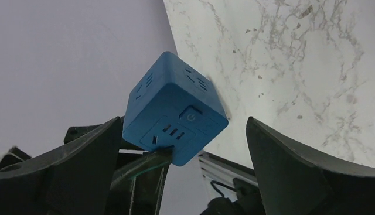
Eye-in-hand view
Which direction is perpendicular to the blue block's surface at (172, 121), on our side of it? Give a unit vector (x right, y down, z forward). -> [0.11, 0.55, -0.83]
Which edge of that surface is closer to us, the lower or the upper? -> the upper edge
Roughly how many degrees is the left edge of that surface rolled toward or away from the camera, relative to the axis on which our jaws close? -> 6° toward the camera
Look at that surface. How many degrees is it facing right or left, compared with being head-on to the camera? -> 4° right
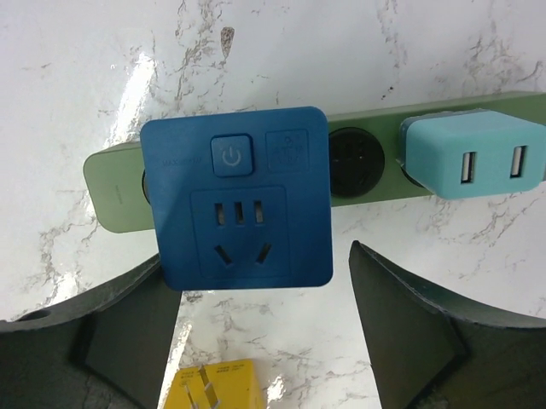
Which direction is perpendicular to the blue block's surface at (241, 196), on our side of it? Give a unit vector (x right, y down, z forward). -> [-0.04, 0.28, -0.96]
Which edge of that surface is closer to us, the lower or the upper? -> the upper edge
